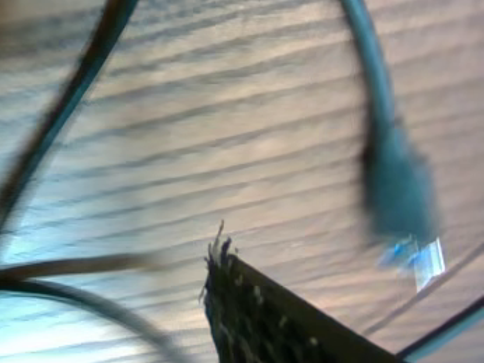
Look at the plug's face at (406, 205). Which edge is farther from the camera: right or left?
The right edge
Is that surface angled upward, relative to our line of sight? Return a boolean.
False
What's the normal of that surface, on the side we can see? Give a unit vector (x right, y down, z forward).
(0.51, 0.47, -0.72)
